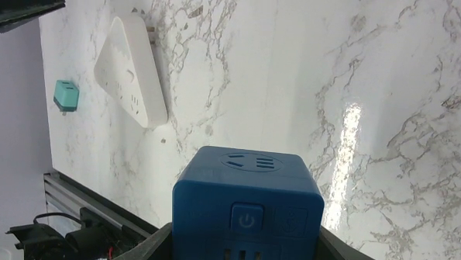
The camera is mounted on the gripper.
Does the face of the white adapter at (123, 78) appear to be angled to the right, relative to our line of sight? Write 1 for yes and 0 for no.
0
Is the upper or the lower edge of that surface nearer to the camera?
The upper edge.
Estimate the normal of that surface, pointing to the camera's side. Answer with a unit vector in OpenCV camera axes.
x=-0.72, y=0.21, z=-0.66
